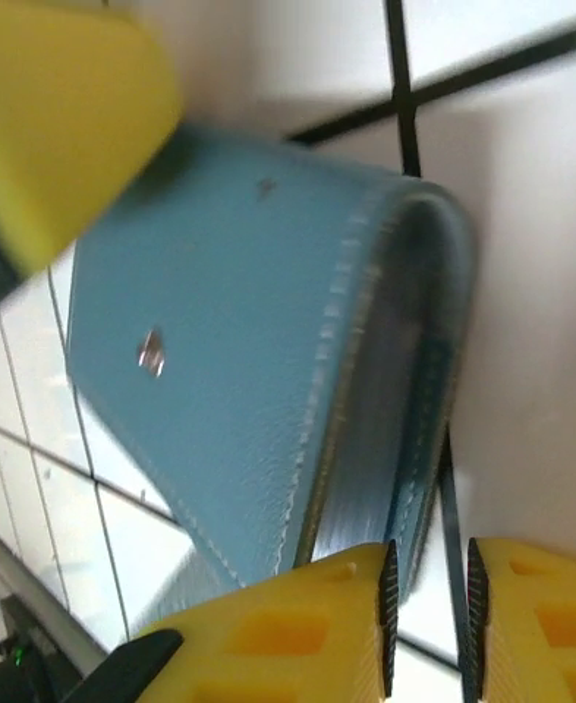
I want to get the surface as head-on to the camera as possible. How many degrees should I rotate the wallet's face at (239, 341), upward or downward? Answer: turn it up by 6°
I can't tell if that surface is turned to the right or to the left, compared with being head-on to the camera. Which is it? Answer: left
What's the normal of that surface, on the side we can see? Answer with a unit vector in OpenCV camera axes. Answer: (-0.82, 0.06, -0.58)
